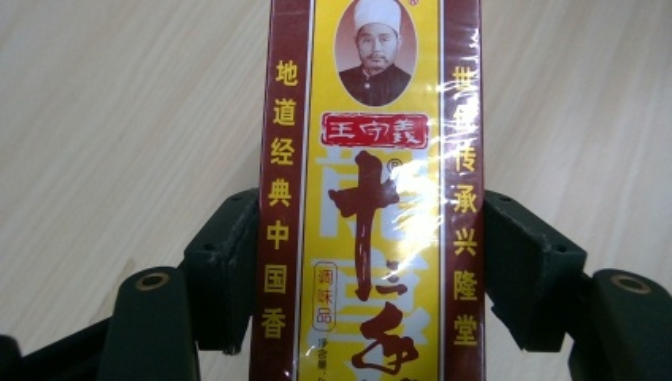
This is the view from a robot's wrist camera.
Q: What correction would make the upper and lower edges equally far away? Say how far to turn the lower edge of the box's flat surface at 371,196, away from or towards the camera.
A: Turn it 6 degrees away from the camera.
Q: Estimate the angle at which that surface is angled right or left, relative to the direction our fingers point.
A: 1 degree right.
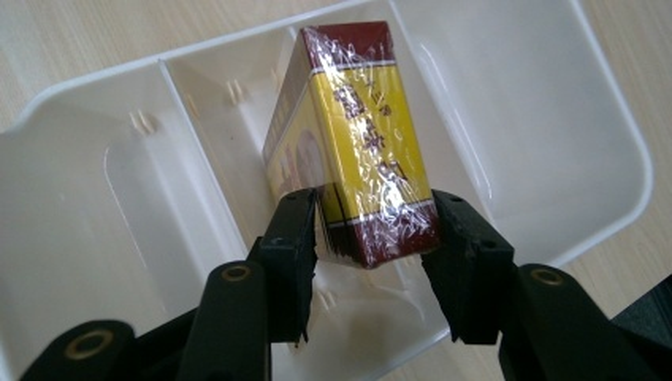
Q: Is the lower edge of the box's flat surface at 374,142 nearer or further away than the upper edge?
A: Nearer.
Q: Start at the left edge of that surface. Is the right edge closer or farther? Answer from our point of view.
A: Farther.
